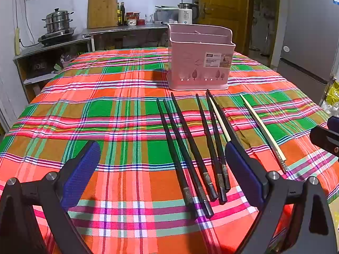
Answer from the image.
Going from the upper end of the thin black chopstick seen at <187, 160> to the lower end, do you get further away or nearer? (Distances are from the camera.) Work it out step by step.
Ends: lower <210, 218>; upper <164, 101>
Axis, upper to lower (right, down, forward): [0.23, 0.64, -0.73]
Result: Nearer.
